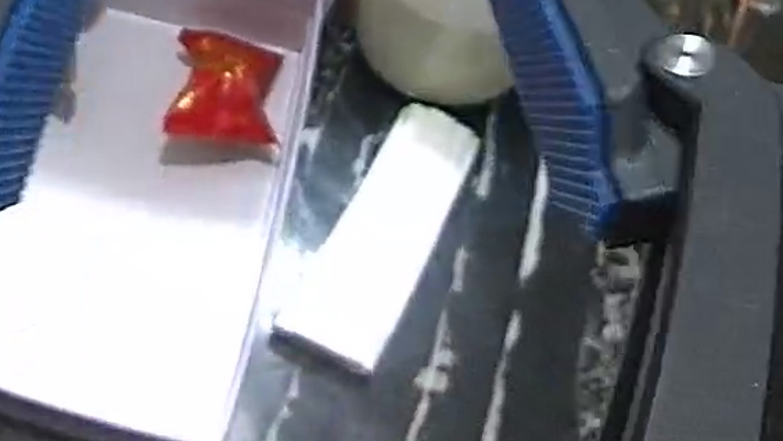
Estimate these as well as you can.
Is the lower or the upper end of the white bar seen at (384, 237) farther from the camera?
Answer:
Upper.
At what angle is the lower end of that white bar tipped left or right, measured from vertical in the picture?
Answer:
28° left.
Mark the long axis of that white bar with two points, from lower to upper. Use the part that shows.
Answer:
(316, 358) and (447, 112)
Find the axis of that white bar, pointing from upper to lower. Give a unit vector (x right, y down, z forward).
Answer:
(-0.39, 0.82, -0.43)
